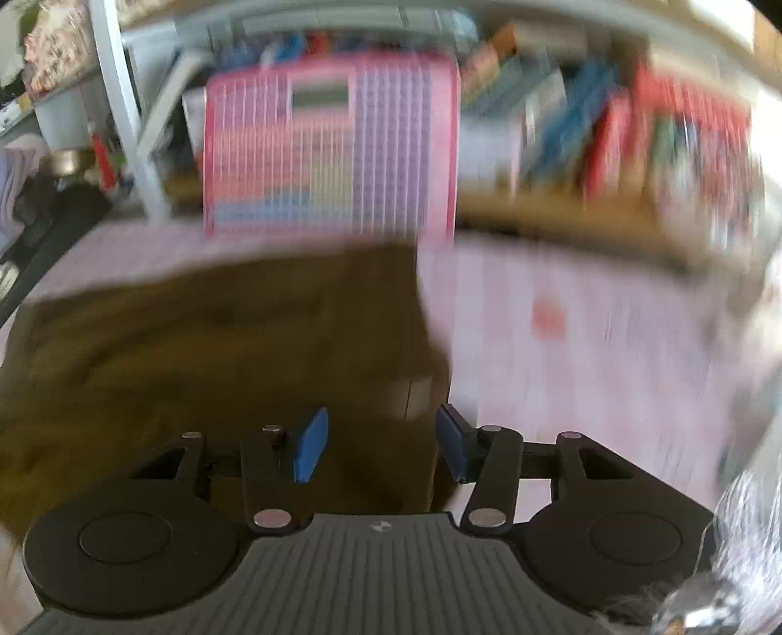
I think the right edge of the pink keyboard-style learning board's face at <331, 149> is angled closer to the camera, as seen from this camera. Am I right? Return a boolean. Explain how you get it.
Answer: Normal (right, down, forward): x=-0.11, y=0.32, z=-0.94
Result: true
